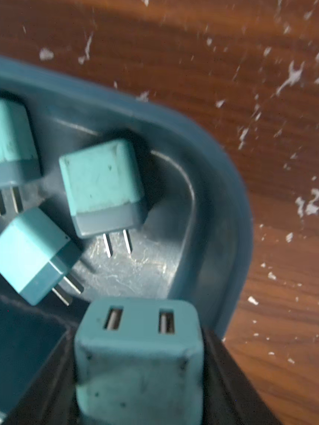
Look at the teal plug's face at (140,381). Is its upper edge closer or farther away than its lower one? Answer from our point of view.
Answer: closer
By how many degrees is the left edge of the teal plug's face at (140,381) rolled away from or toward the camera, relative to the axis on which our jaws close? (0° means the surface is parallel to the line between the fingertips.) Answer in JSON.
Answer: {"direction": "away", "degrees": 6}
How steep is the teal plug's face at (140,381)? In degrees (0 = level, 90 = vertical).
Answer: 5 deg
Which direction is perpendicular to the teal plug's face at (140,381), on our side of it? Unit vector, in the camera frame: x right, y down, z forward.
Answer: [0.03, 0.20, -0.98]
